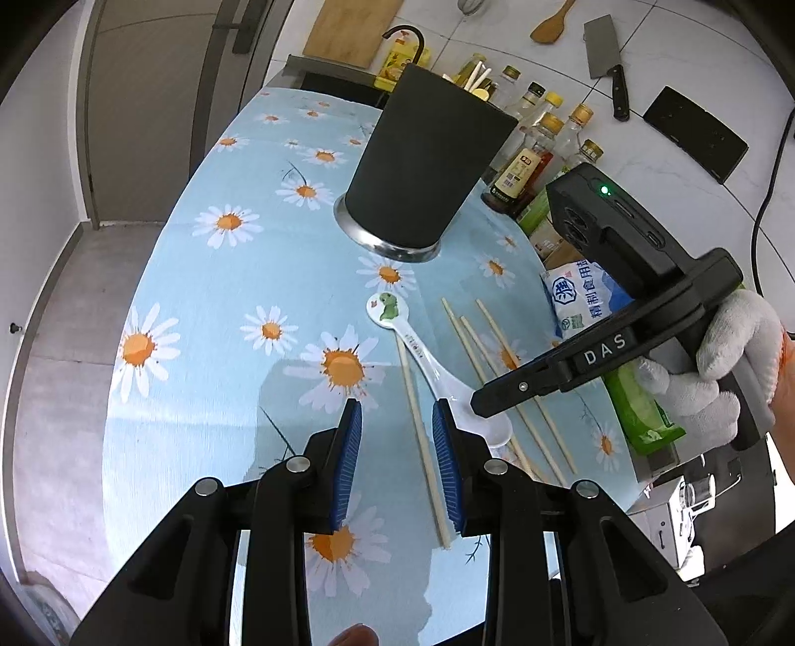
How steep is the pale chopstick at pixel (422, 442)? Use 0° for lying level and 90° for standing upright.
0°
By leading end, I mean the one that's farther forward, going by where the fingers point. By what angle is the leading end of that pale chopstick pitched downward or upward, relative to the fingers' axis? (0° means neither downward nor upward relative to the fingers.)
Upward by 42°
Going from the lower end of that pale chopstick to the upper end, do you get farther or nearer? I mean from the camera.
Farther
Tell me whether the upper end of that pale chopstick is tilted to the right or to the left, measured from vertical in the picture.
To the left
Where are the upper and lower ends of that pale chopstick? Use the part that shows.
(397, 333) and (448, 549)
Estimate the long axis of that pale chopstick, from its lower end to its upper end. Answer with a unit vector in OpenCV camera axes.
(-0.19, -0.81, 0.55)
